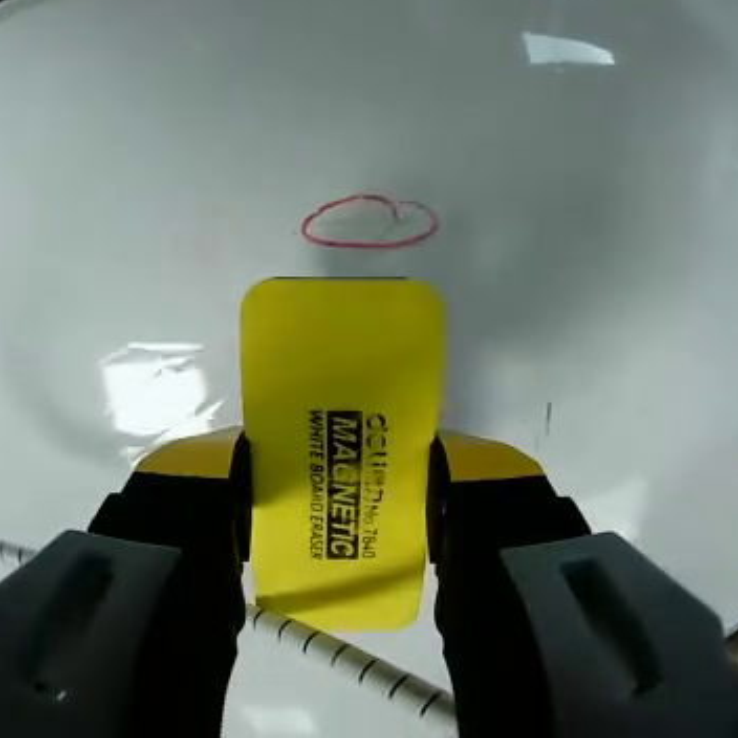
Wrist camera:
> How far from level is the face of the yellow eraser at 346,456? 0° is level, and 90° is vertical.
4°.
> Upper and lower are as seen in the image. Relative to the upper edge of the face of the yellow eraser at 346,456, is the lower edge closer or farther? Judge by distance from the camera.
Farther.
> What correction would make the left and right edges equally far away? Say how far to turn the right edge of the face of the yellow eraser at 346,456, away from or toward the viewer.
Turn it 2° toward the viewer.
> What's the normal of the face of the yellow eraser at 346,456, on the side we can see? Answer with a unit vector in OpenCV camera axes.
[0.07, 0.19, -0.98]
